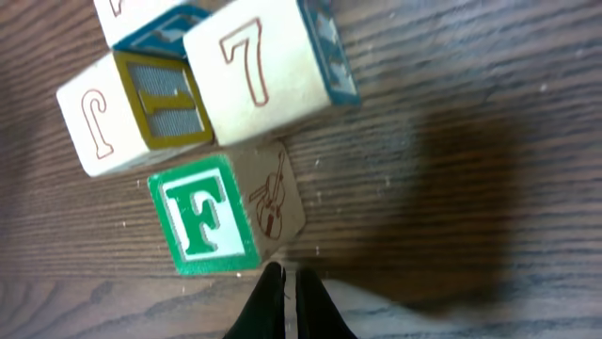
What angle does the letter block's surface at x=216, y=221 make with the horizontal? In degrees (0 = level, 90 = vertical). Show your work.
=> Normal (right, down, forward): (-0.37, 0.18, -0.91)
Up: (-0.39, 0.19, -0.90)
Result: 1 deg
